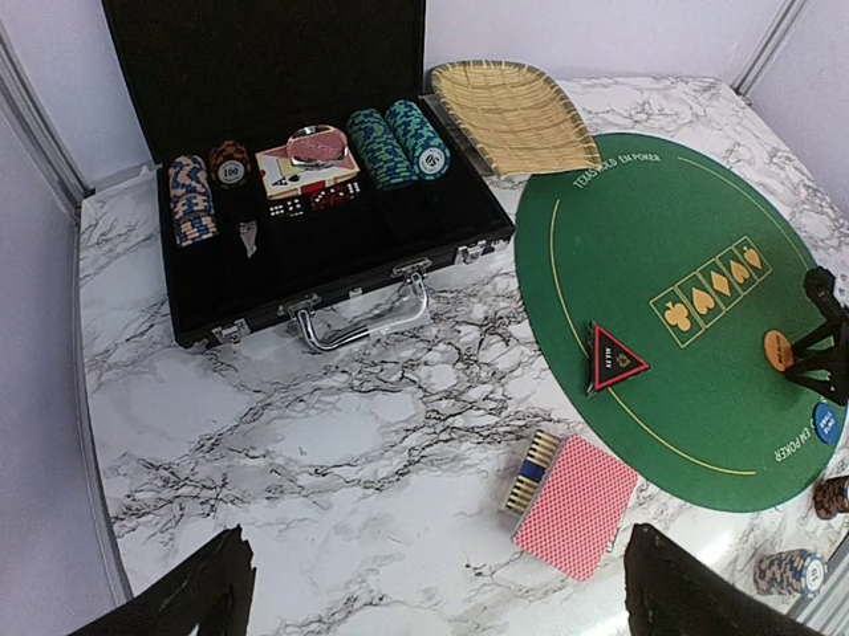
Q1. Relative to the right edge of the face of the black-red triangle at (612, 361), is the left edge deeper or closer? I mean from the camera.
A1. Closer.

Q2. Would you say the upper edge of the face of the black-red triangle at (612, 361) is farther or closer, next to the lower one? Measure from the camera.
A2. Farther.

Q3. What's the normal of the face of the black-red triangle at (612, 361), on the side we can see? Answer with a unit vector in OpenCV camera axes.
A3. x=0.11, y=-0.43, z=-0.89

